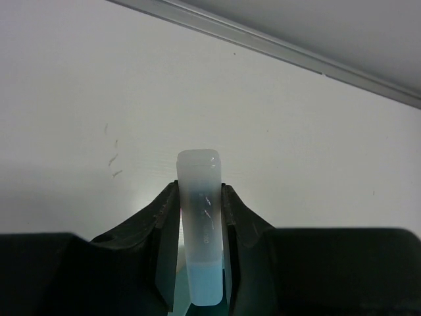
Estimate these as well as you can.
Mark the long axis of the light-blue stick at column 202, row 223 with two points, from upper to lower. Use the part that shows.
column 196, row 149 and column 209, row 306

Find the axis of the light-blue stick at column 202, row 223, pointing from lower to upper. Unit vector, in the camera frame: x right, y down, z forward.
x=-0.06, y=-0.96, z=-0.27

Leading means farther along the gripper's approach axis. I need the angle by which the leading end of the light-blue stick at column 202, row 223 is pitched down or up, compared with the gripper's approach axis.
56 deg up

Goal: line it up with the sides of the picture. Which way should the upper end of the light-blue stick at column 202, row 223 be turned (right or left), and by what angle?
turn it 5 deg right

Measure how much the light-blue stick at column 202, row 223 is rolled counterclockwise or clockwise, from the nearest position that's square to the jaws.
4 deg counterclockwise

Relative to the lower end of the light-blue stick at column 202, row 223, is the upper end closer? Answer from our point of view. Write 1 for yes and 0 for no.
1

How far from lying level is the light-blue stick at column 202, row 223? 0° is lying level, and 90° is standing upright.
23 deg

